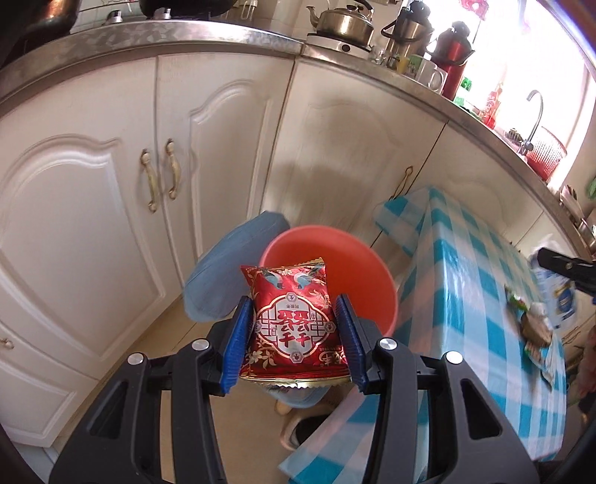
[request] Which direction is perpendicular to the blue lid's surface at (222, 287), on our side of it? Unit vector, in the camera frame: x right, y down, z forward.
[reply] (0.74, 0.23, -0.64)
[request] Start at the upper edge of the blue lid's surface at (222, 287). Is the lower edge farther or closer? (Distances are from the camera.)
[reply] Farther.
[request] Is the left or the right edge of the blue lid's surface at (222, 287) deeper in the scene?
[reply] Right.
